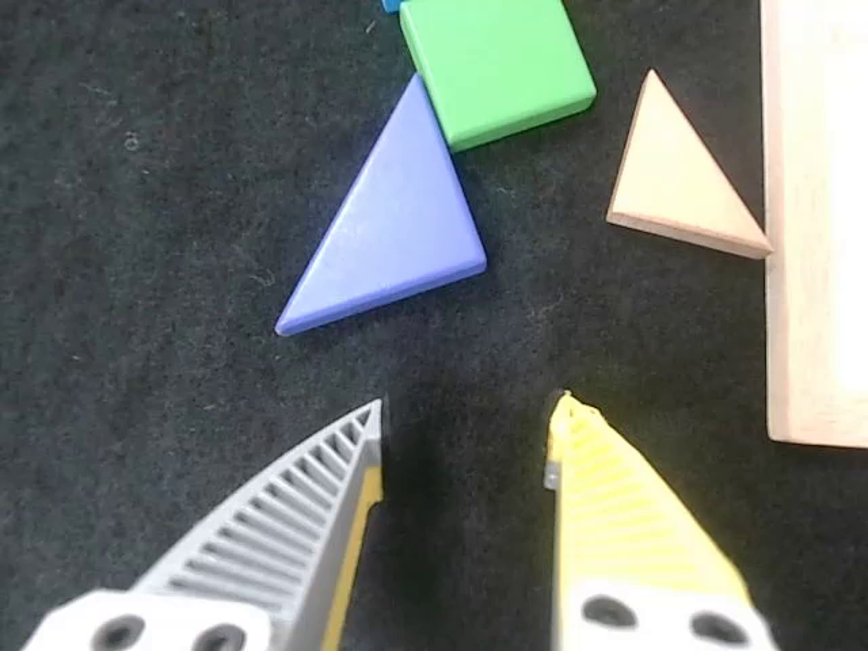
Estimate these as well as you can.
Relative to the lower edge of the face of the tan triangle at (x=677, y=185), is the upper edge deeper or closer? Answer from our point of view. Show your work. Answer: Normal (right, down, forward): x=-0.04, y=-0.15, z=-0.99
Result: Deeper
